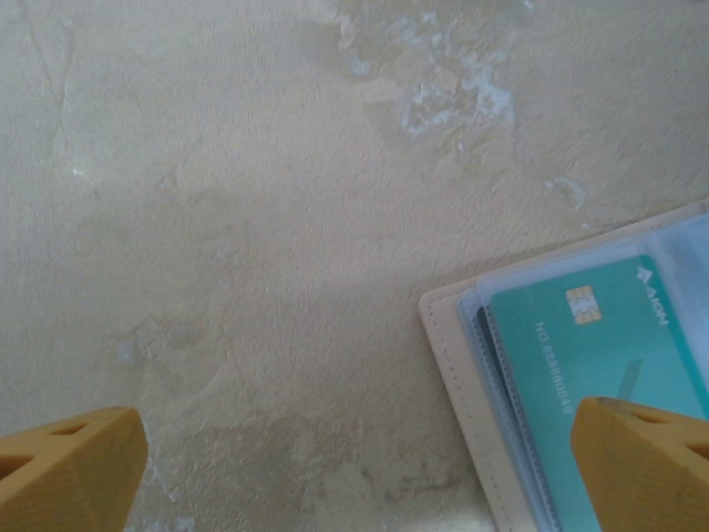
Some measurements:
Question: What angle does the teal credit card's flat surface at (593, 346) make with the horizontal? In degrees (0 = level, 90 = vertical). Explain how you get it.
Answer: Normal (right, down, forward): (-0.03, -0.19, -0.98)
Up: (-0.06, -0.19, -0.98)
Result: 2 deg

